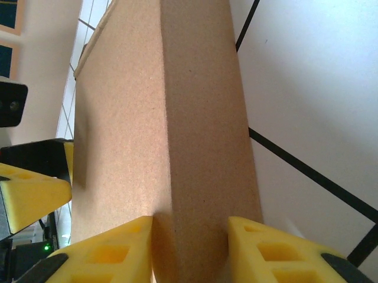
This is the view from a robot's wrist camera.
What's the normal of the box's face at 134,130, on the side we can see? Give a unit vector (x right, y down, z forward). (-0.79, -0.09, -0.61)
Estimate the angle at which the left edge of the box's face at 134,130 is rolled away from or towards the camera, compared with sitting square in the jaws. Away by 51 degrees.
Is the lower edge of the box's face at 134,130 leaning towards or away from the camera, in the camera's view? Towards.
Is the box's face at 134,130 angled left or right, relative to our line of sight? Left.
